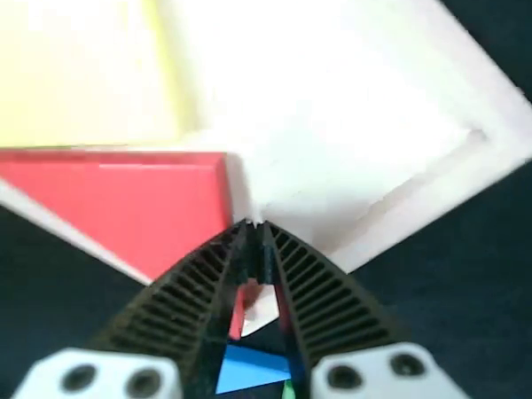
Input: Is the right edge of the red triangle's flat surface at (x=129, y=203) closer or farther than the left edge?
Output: Closer
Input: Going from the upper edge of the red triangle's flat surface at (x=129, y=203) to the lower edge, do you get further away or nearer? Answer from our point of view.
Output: Further away
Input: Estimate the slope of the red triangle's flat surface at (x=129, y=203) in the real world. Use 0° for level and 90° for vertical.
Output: 2 degrees
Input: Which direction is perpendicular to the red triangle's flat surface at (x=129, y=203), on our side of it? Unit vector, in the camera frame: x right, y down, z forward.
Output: [-0.14, 0.62, -0.77]
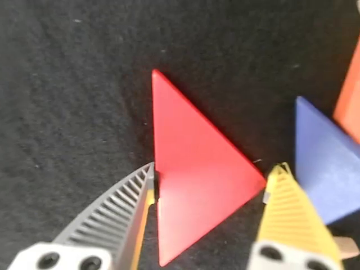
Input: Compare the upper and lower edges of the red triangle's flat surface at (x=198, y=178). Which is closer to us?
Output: Upper
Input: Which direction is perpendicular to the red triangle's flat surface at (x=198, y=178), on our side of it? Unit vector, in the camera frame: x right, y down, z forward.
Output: [-0.03, 0.37, -0.93]
